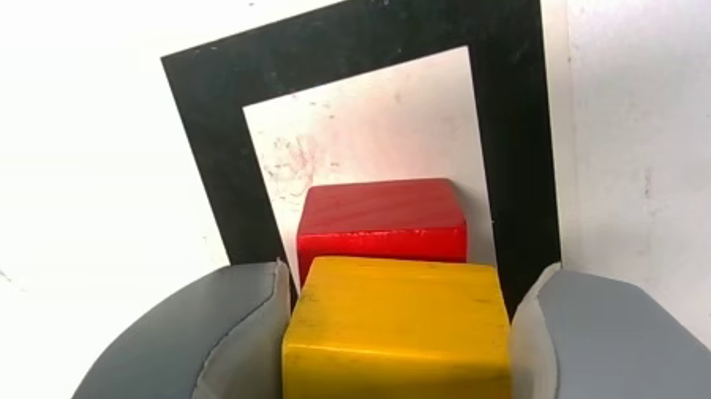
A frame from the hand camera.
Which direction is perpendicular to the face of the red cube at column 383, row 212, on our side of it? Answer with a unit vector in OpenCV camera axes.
(-0.06, -0.95, -0.31)
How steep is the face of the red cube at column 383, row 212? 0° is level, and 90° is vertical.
89°
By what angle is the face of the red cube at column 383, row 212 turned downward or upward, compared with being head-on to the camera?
70° up
